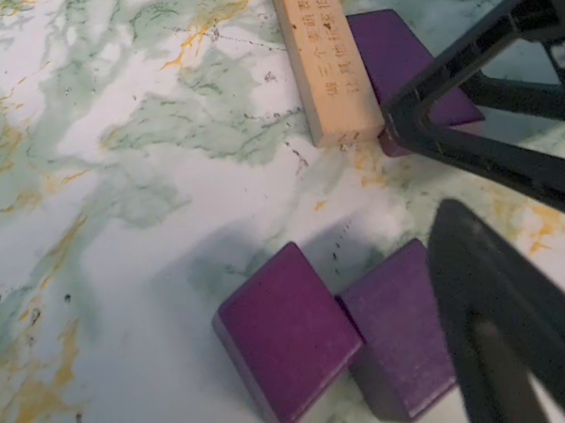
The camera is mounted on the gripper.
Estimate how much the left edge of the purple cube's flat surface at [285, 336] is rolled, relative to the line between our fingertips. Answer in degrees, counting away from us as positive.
-1

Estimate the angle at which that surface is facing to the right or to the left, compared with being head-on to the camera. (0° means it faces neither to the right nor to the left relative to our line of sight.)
To the right by 12°.

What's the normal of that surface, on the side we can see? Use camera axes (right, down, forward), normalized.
x=0.20, y=-0.20, z=-0.96

